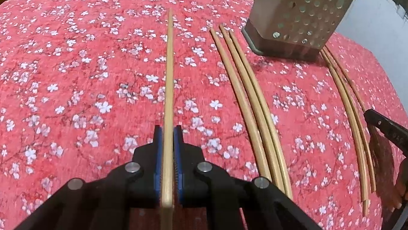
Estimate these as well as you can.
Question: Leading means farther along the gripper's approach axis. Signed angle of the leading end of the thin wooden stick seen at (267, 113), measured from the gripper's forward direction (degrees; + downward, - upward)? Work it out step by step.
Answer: Ends: upper (230, 31); lower (290, 200)
Axis, lower to upper (right, down, forward): [-0.16, -0.86, 0.48]
Fingers: [-0.20, -0.41, 0.89]
Result: -36

